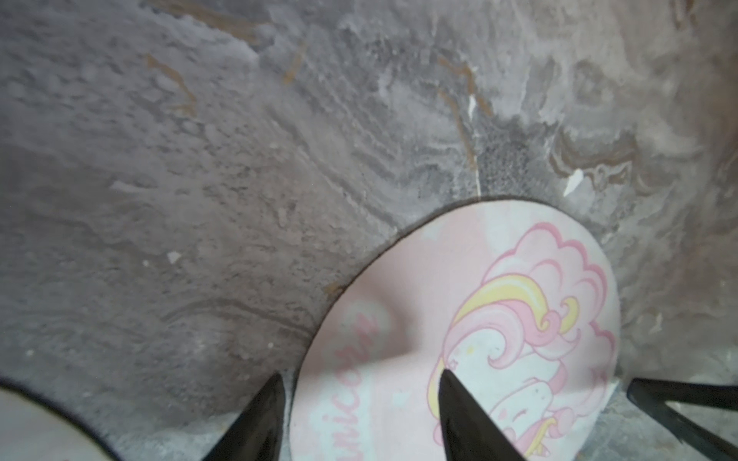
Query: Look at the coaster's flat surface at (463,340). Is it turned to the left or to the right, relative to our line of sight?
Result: to the right
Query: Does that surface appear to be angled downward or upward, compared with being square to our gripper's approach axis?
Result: upward
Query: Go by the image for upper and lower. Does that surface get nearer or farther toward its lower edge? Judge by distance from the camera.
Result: farther
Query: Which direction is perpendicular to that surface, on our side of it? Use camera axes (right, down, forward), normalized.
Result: x=0.29, y=0.21, z=-0.93
